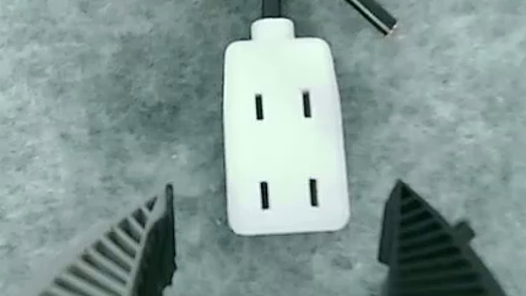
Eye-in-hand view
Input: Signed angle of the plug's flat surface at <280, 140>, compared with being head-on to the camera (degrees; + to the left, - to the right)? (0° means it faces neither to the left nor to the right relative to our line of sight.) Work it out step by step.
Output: Normal (right, down, forward): x=0.07, y=-0.09, z=-0.99
Result: -6
